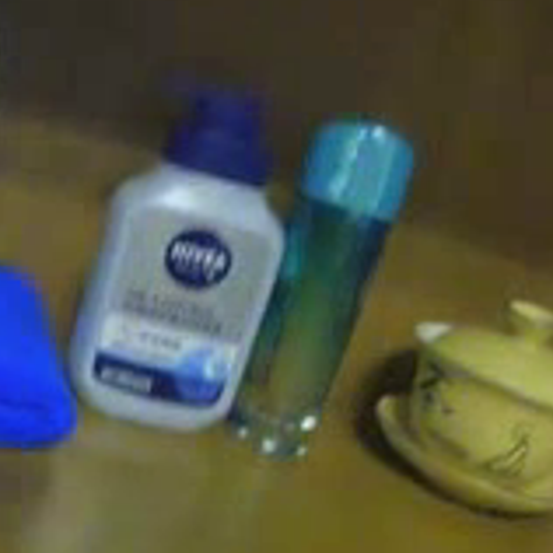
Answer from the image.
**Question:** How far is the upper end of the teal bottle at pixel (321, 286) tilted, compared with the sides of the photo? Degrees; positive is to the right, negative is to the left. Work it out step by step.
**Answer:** Ends: upper (372, 119); lower (261, 453)
Result: 18

